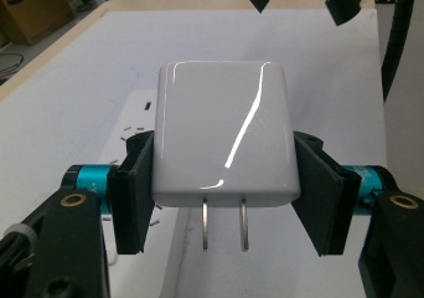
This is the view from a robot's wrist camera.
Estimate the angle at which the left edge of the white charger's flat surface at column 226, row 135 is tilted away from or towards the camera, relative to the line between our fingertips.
4 degrees away

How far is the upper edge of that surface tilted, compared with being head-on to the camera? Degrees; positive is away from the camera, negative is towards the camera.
27

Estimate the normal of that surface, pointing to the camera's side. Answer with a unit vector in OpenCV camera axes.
x=-0.02, y=-0.40, z=-0.92

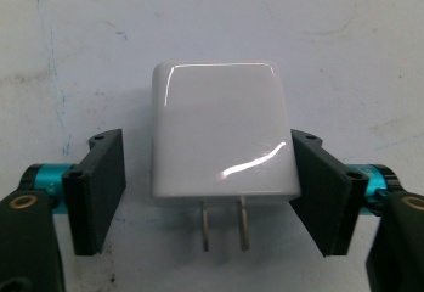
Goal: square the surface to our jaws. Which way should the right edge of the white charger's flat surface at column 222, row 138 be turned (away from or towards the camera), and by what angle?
0 degrees

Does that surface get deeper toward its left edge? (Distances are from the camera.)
No

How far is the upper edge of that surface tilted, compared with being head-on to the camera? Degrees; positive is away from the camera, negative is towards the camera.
21

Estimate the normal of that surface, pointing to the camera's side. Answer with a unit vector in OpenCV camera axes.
x=0.12, y=-0.32, z=-0.94

